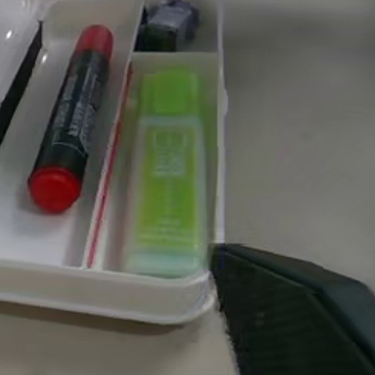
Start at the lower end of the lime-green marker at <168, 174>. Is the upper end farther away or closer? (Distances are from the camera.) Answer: Farther away
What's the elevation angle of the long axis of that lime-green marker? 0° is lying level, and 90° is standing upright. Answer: 1°
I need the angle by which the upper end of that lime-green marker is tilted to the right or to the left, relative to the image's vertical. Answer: 1° to the right
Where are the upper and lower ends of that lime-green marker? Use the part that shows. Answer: <170, 69> and <166, 276>
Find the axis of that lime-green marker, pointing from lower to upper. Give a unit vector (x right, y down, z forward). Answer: x=-0.01, y=-0.65, z=0.76
